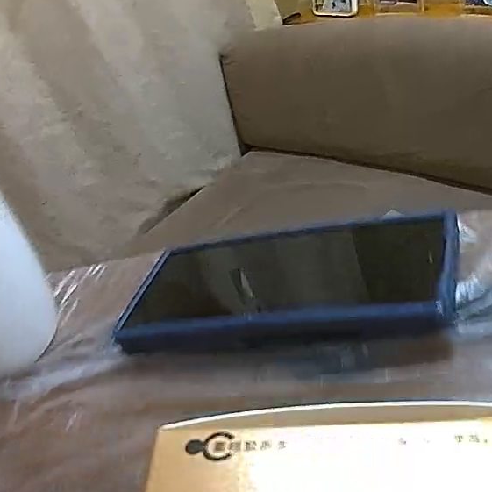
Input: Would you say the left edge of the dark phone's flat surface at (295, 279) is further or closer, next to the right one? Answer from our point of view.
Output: Further
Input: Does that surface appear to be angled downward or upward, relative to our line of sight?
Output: Up
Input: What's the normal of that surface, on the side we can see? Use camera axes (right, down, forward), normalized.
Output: [-0.38, -0.77, -0.51]
